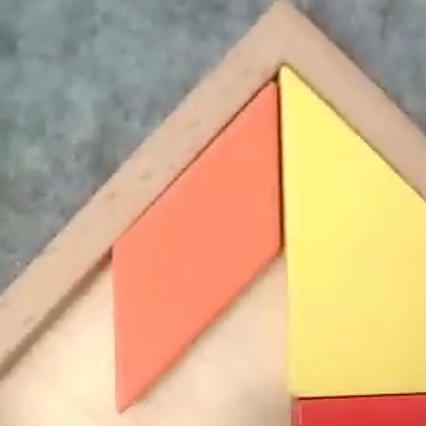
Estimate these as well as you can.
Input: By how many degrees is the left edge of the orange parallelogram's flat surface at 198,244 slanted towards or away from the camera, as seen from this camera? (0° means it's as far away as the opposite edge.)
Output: away by 2°
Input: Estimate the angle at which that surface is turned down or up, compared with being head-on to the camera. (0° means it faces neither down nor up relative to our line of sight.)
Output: up by 9°
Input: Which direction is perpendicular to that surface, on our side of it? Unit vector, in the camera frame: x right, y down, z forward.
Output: x=-0.01, y=-0.20, z=-0.98
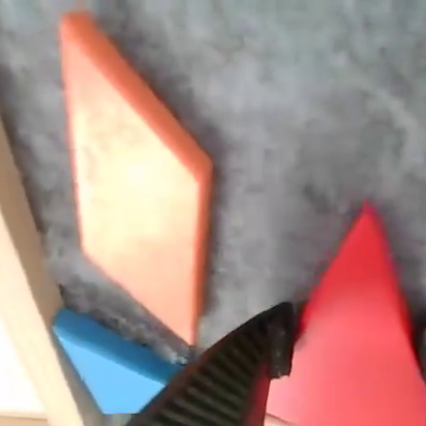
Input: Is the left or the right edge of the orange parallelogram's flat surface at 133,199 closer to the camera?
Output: right
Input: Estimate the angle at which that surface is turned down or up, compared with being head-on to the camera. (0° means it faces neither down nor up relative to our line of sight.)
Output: down by 30°
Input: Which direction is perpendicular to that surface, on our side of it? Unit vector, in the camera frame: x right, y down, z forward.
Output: x=-0.28, y=0.48, z=-0.83
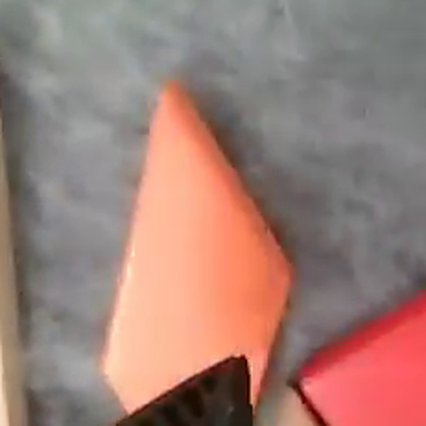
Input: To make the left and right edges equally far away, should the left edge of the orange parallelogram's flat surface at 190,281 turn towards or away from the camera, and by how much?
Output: turn it towards the camera by 12°
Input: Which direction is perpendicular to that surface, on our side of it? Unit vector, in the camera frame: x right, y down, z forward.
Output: x=-0.17, y=0.30, z=-0.94
